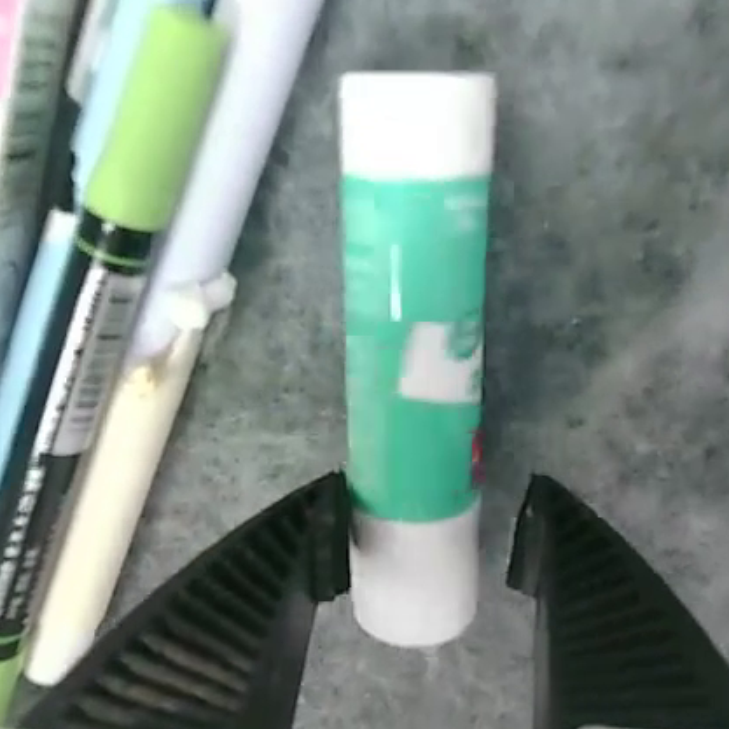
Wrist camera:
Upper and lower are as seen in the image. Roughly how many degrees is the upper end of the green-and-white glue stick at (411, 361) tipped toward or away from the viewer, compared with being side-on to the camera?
21° toward the viewer.
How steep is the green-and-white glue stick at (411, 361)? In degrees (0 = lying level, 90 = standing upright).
0°.
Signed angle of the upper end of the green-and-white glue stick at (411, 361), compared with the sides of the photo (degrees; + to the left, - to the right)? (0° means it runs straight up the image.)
1
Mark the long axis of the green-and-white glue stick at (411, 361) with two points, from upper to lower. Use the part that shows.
(407, 72) and (415, 646)
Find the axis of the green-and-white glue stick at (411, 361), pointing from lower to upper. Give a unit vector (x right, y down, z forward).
x=-0.03, y=-0.95, z=-0.32
